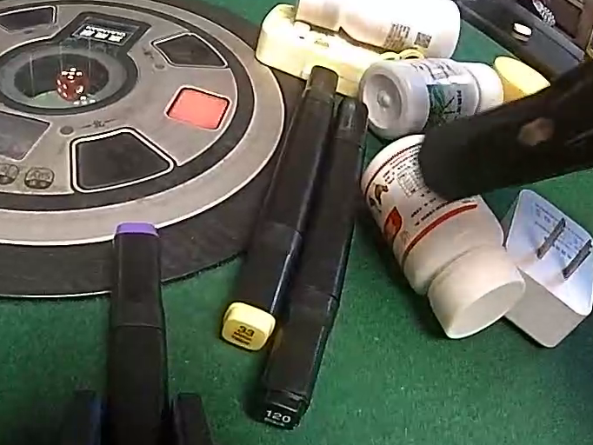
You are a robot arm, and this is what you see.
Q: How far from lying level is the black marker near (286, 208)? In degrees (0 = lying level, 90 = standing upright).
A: 1 degree
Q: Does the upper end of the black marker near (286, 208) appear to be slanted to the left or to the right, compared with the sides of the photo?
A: right
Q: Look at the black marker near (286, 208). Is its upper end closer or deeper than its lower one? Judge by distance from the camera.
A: deeper
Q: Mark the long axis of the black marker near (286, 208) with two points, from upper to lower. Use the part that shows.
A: (326, 68) and (239, 346)
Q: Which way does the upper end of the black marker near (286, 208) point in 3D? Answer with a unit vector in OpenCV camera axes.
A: (0.20, -0.67, 0.71)
